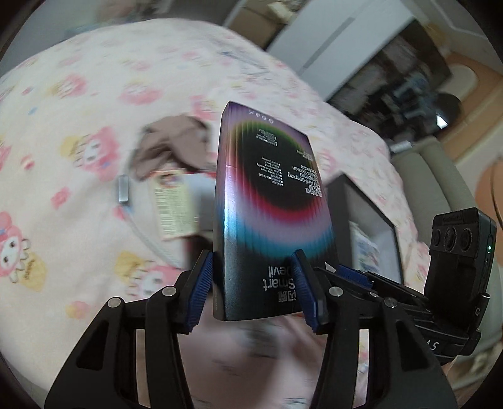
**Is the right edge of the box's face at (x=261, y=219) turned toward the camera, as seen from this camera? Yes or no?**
no

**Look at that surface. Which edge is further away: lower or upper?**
the upper edge

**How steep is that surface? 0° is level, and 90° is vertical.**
7 deg

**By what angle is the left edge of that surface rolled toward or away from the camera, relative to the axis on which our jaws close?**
toward the camera by 26 deg

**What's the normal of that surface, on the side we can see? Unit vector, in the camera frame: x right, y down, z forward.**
x=0.45, y=-0.40, z=-0.80

